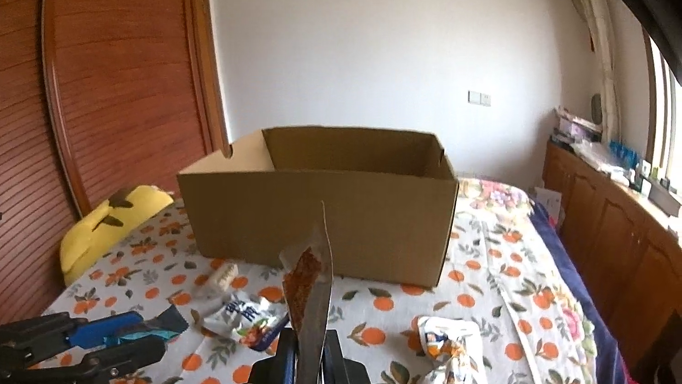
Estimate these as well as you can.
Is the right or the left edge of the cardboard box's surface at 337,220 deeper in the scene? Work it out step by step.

Normal (right, down, forward): [-0.21, 0.42, -0.88]
Result: the left edge

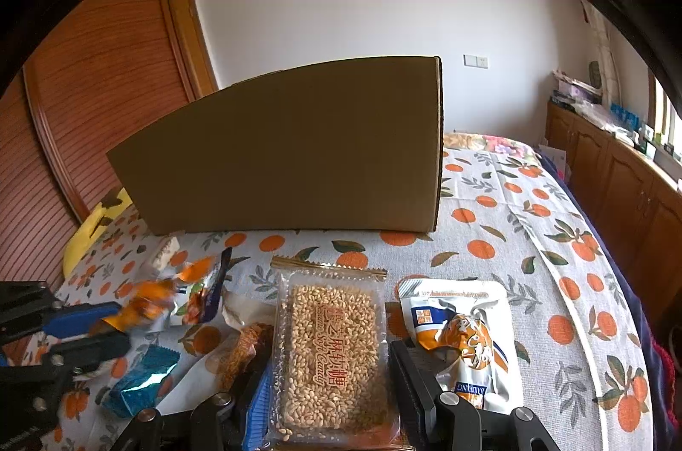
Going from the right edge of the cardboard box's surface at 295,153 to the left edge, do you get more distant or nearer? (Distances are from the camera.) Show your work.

Normal (right, down, forward): [-0.20, 0.63, -0.75]
Result: more distant

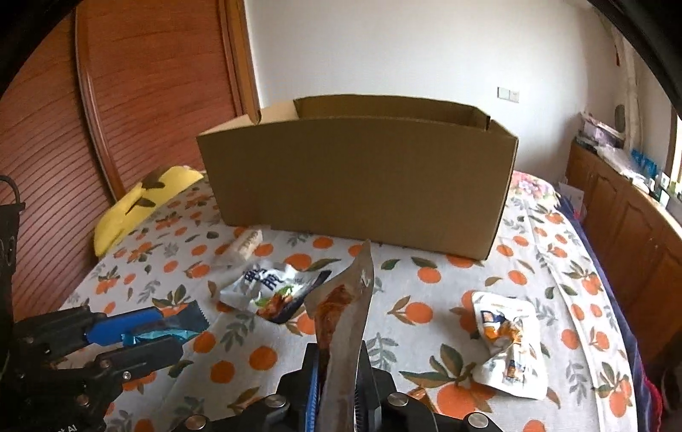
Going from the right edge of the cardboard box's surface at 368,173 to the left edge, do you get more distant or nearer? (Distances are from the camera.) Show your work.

Normal (right, down, forward): [-0.30, 0.54, -0.79]
Result: more distant

